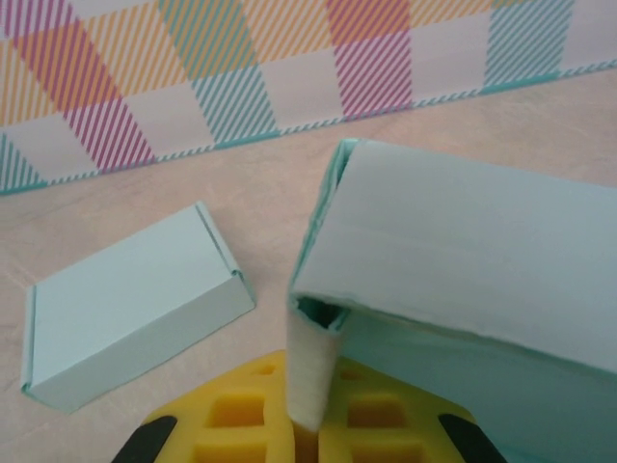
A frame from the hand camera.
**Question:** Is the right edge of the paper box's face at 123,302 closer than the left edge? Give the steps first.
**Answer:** Normal (right, down, forward): x=-0.20, y=-0.69, z=-0.70
Result: yes

